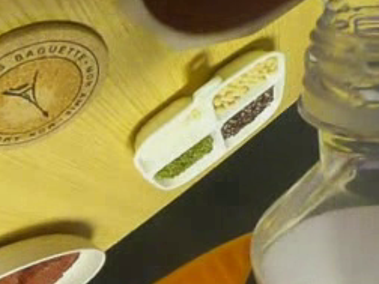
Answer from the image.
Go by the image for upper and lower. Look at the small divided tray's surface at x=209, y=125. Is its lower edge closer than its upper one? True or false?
false
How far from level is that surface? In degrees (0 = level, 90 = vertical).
7 deg
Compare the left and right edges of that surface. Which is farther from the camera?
right
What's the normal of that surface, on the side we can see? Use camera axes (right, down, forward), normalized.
(0.61, 0.67, -0.42)
